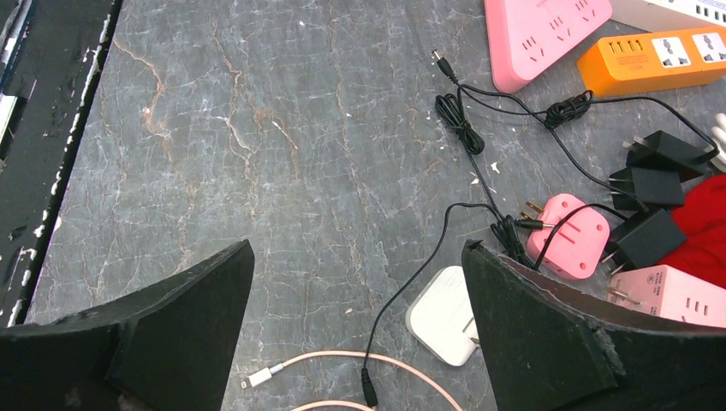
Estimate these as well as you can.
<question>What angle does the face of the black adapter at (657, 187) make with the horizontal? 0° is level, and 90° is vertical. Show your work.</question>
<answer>Normal (right, down, forward): x=0.16, y=-0.27, z=-0.95
Up: x=0.14, y=-0.28, z=-0.95
Result: 1°</answer>
